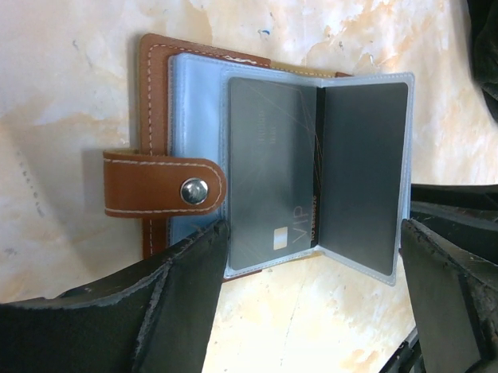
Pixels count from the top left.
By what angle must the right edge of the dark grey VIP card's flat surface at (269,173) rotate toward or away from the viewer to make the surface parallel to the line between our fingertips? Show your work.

Normal (right, down, forward): x=0.58, y=0.17, z=-0.80
Line between the fingertips: x=0.98, y=0.00, z=-0.18
Result: Turn it toward the viewer by 46°.

